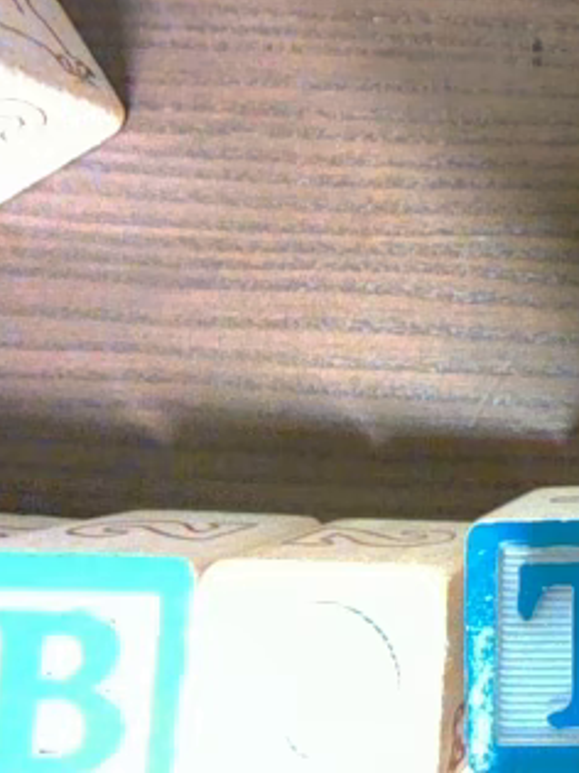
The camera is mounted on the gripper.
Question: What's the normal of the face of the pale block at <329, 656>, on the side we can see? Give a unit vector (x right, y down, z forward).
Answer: x=-0.49, y=-0.02, z=-0.87

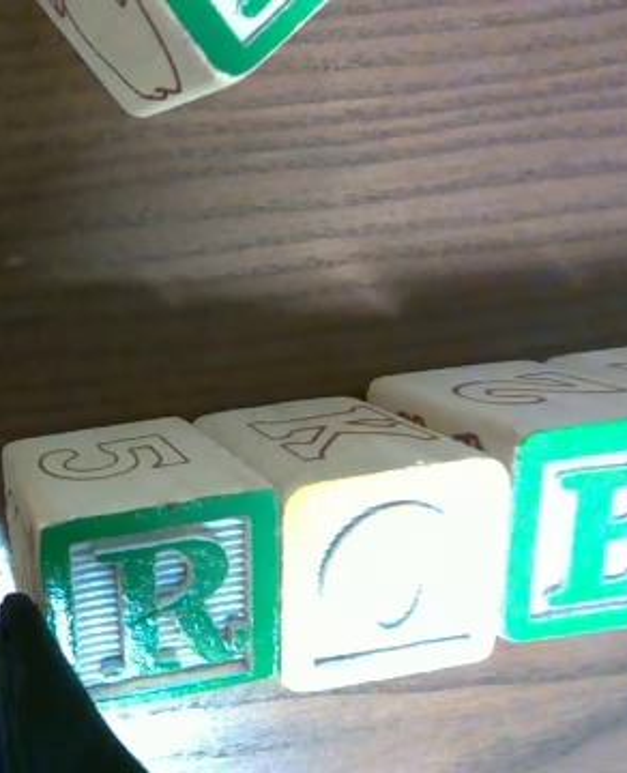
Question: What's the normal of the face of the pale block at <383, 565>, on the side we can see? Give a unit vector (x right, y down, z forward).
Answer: x=0.50, y=0.20, z=-0.85

